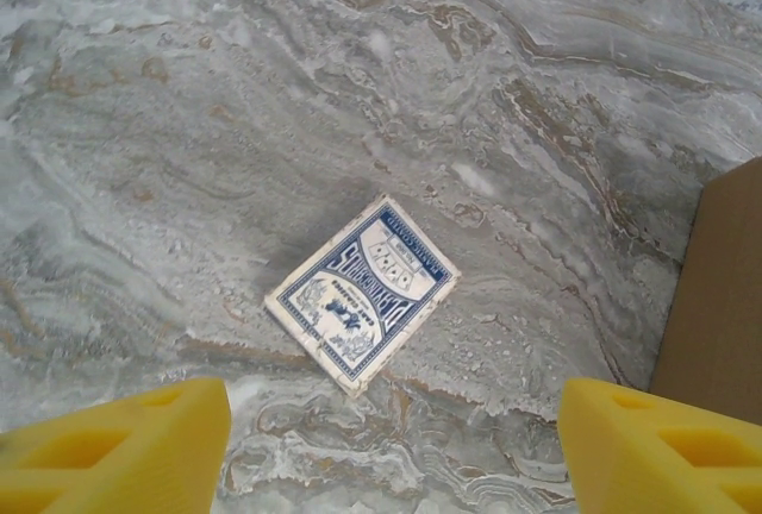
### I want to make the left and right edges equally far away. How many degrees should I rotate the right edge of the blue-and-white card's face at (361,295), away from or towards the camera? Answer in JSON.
{"turn": "towards", "degrees": 16}

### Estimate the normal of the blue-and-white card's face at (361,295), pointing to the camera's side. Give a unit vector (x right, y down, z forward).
(0.31, -0.23, -0.92)

